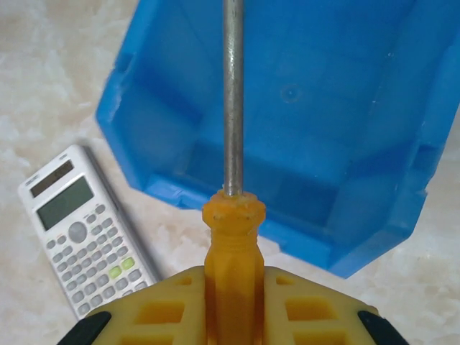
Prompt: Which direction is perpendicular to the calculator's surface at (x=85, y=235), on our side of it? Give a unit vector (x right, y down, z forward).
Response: [-0.20, -0.10, -0.97]

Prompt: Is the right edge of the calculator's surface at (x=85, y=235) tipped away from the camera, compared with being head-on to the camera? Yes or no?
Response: no

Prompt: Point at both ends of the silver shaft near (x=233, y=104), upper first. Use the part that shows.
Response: (x=233, y=0) and (x=233, y=195)

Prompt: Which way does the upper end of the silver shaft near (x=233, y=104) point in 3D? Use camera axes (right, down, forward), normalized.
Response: [0.00, -0.99, -0.17]

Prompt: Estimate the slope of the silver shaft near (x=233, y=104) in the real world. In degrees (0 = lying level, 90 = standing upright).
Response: 14°

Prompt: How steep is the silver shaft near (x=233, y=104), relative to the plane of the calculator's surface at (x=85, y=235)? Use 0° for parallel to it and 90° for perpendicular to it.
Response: 15°

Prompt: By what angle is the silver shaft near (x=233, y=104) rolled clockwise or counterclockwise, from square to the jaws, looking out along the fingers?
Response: 0°

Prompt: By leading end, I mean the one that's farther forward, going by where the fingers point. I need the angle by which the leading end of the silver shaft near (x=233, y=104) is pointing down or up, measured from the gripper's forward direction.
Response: 74° up

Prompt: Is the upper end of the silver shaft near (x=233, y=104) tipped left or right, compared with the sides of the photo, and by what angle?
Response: 0°

